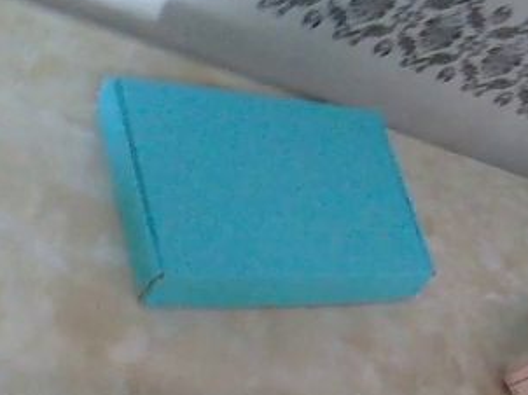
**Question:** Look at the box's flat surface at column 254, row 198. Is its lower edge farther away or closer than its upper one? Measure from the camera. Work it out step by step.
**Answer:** Normal (right, down, forward): x=0.46, y=-0.53, z=-0.71
Result: closer

